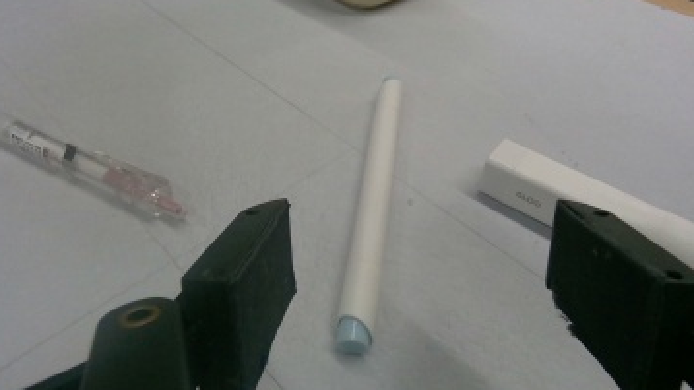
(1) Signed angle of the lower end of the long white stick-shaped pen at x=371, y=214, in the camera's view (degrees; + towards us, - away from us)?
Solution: 46
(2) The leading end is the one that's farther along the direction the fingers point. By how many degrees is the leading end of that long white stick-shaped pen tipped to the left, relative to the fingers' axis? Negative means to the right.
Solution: -6
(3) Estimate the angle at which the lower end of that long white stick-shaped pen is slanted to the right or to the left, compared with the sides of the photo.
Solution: 8° to the left
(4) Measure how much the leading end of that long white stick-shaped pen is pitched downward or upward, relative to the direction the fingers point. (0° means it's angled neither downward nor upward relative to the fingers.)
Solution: 31° upward
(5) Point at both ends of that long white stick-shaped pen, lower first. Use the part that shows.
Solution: x=351, y=353 and x=391, y=78
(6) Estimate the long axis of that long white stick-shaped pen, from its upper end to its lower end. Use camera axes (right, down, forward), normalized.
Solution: [-0.15, 0.72, -0.67]
